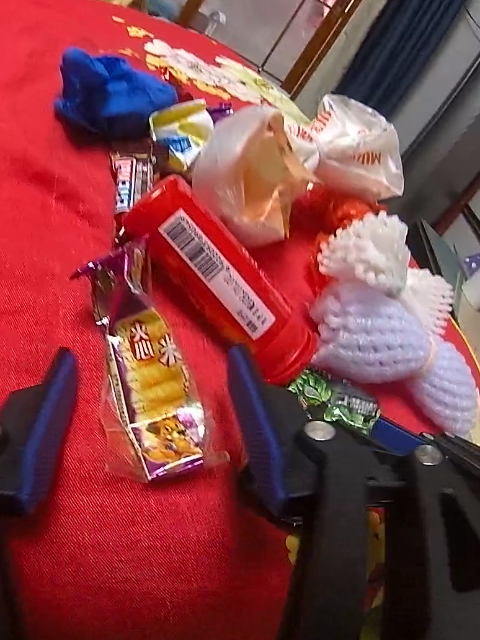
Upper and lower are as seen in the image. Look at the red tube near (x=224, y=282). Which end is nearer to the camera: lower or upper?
Upper

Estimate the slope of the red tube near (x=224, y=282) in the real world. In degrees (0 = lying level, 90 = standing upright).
12°

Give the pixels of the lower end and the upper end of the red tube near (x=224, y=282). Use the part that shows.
(x=303, y=369) and (x=143, y=196)

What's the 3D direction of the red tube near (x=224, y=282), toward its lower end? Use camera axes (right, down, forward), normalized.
[0.66, 0.70, 0.27]

